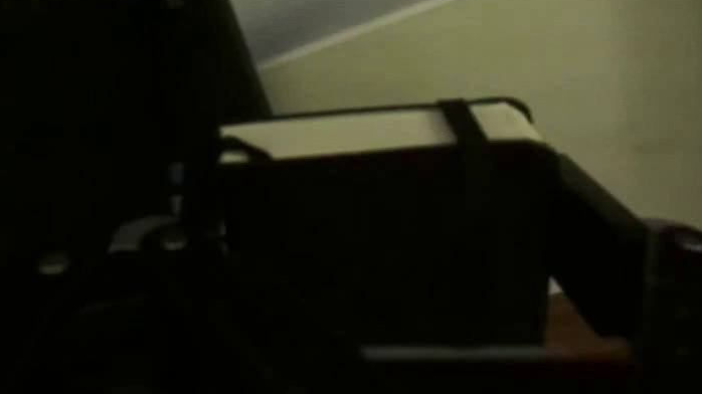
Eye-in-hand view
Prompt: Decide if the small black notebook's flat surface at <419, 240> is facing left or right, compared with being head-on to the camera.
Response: Right

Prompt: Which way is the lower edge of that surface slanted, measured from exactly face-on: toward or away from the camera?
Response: Away

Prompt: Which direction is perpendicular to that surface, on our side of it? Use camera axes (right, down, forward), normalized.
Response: x=0.11, y=0.46, z=-0.88

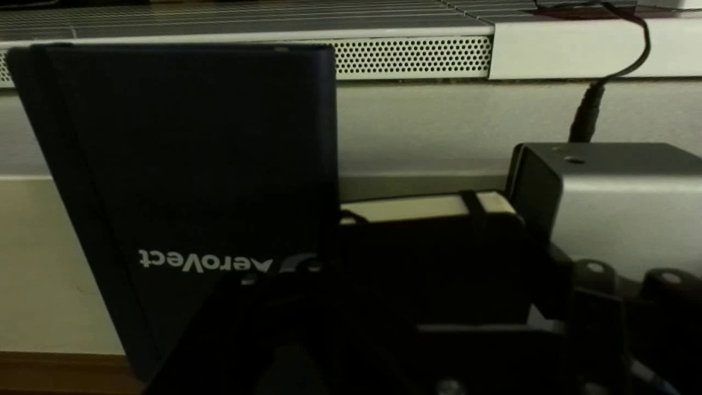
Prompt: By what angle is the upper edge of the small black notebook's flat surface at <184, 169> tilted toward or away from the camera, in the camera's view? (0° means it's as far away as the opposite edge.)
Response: Toward by 27°

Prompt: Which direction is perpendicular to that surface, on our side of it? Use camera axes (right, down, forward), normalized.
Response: x=-0.10, y=0.46, z=-0.88

